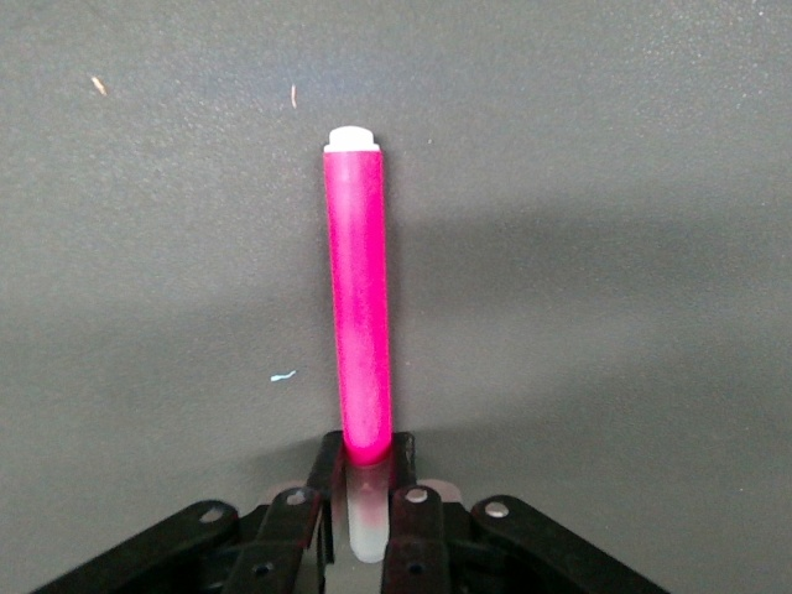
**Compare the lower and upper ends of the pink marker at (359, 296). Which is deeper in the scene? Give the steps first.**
Ends: upper (349, 126); lower (369, 465)
Axis, lower to upper (right, down, forward): [-0.04, -0.97, -0.24]
Result: lower

